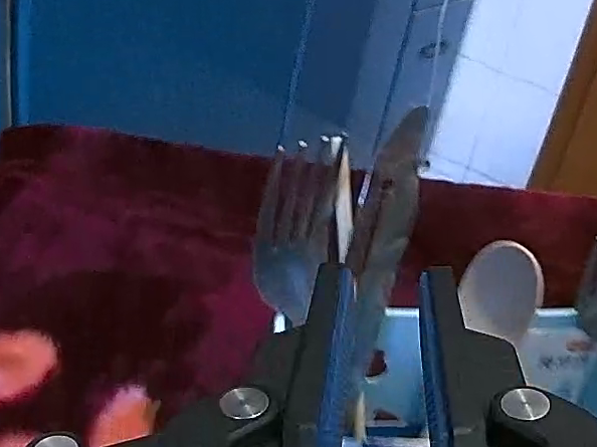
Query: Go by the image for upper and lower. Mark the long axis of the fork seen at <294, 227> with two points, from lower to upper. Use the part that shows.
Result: <275, 322> and <314, 132>
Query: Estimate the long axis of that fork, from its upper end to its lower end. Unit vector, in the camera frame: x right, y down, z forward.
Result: x=-0.18, y=0.88, z=0.44
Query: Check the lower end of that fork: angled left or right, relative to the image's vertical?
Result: left
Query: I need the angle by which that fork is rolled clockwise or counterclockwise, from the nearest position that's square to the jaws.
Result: clockwise by 13 degrees
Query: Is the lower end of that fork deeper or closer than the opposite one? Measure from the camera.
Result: deeper
